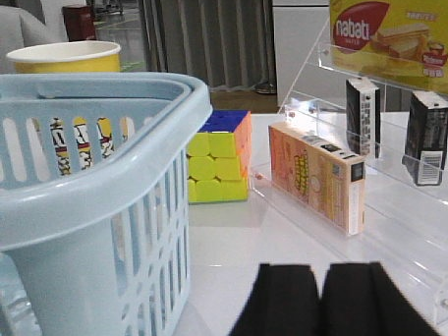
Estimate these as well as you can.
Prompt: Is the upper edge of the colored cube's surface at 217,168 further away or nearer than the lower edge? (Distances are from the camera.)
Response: Nearer.

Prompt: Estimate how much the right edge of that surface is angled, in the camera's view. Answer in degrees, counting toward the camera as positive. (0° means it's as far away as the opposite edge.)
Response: 8

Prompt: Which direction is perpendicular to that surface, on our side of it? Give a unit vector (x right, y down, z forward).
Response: x=-0.12, y=0.46, z=-0.88

